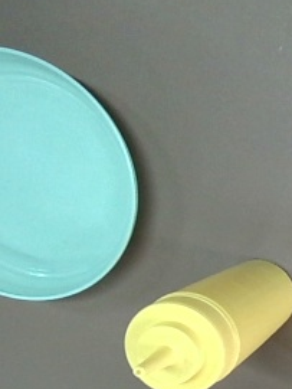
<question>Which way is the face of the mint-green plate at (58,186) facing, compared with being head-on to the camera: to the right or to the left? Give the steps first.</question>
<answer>Normal (right, down, forward): [-0.51, 0.05, -0.86]
Result: Left</answer>
